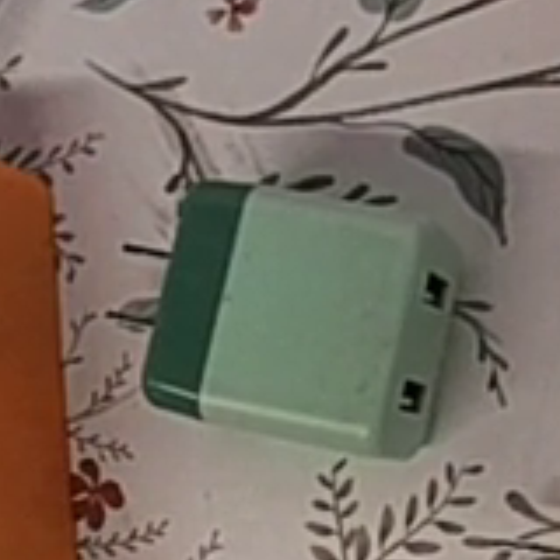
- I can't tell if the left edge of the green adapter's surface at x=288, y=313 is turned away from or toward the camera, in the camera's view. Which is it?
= away from the camera
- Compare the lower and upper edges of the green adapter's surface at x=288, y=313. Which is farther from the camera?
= the upper edge
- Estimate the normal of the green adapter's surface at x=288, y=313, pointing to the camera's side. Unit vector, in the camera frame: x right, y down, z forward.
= (-0.38, -0.18, -0.91)
